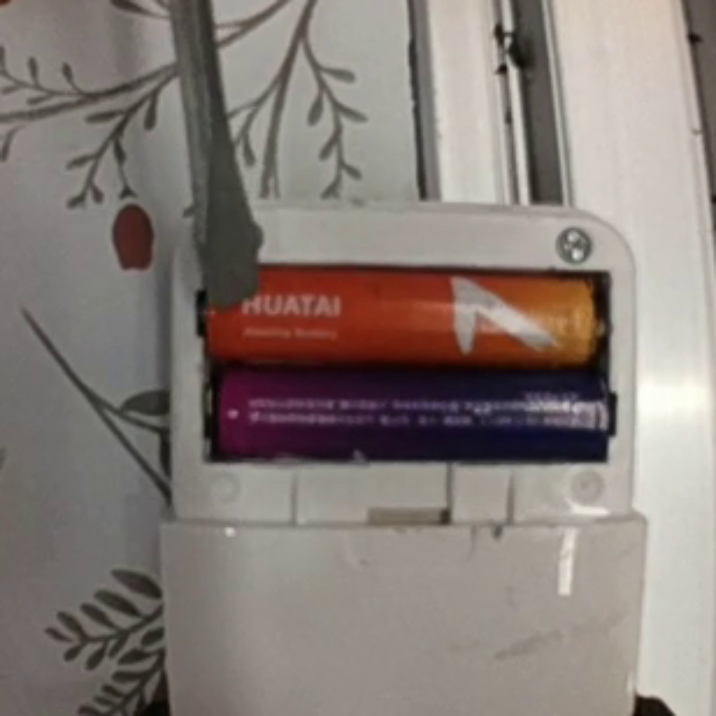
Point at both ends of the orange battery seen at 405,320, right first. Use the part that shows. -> 603,327 and 208,315
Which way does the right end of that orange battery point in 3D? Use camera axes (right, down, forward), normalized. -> [1.00, 0.03, 0.05]
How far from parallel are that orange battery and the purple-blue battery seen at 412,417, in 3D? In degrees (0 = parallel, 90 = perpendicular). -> 1°
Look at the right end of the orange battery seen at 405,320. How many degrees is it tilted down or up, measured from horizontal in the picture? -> down by 2°
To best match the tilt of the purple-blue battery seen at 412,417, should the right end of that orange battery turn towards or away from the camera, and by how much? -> turn it towards the camera by 1°
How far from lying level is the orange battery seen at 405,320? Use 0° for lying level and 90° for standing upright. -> 0°
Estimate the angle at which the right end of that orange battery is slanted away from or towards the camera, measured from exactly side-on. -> away from the camera by 6°
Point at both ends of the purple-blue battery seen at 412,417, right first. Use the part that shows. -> 610,418 and 214,412
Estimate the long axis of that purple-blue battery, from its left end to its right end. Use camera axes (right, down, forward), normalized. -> [1.00, 0.02, 0.03]
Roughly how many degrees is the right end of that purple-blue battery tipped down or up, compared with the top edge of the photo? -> down by 1°
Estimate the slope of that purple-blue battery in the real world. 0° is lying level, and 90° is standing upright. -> 2°
